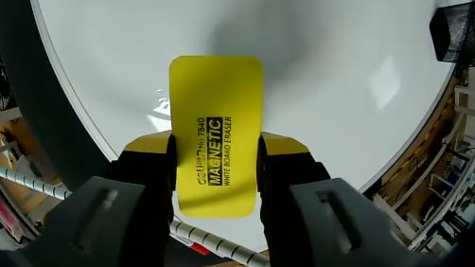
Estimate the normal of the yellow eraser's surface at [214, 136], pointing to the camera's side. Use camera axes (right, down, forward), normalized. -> (0.12, 0.35, -0.93)
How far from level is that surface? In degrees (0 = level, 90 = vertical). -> 5°
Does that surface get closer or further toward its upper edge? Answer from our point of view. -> Closer
